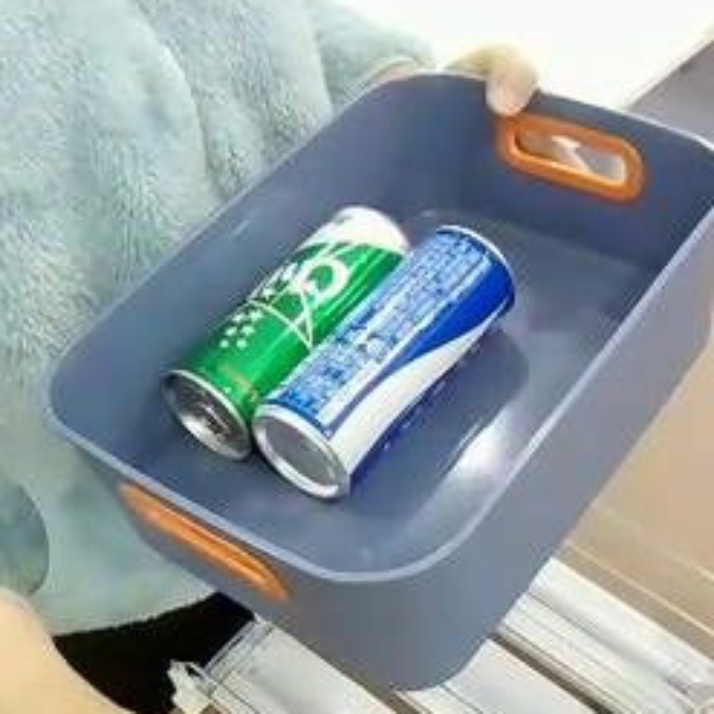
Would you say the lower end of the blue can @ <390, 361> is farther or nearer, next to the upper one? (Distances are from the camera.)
Nearer
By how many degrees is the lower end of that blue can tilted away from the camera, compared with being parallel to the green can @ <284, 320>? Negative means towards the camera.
0
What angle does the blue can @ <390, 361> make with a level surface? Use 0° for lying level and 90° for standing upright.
3°
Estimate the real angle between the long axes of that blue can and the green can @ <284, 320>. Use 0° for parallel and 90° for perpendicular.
2°
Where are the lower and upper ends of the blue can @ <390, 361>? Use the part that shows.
<284, 475> and <497, 248>
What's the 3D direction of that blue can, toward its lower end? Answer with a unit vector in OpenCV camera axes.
x=-0.61, y=0.64, z=-0.47
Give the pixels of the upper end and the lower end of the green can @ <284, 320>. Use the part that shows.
<386, 215> and <184, 426>
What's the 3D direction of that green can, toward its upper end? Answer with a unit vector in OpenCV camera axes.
x=0.59, y=-0.66, z=0.47
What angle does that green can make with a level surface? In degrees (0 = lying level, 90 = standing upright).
4°
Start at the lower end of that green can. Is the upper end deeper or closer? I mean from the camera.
Deeper
